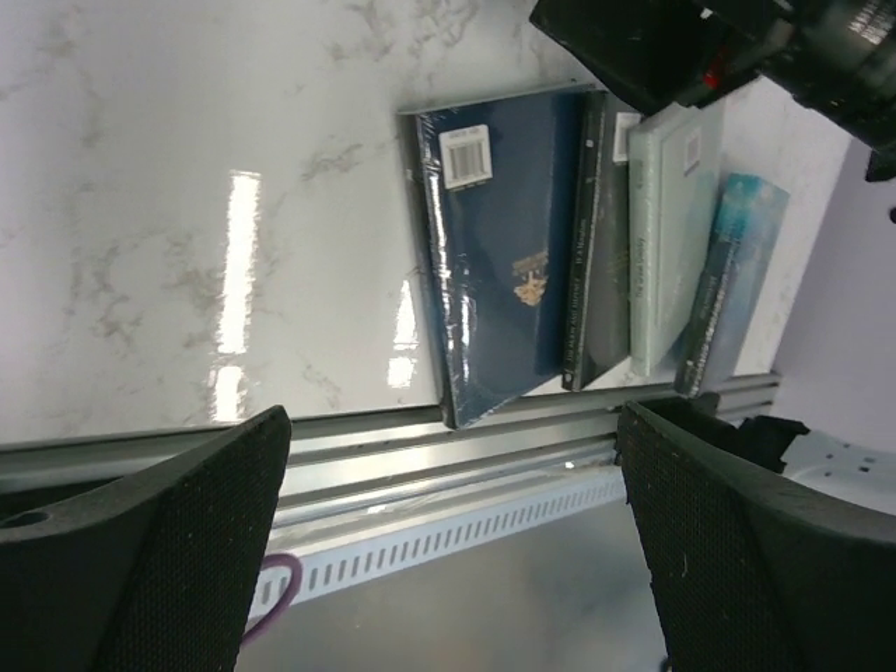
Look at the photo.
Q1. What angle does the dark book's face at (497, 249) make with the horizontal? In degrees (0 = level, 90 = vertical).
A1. 0°

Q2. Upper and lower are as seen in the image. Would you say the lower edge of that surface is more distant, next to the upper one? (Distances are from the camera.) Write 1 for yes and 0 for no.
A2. 1

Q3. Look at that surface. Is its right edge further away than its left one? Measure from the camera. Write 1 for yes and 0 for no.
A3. 1

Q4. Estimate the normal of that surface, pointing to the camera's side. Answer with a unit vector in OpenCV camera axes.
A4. x=0.59, y=0.31, z=-0.74

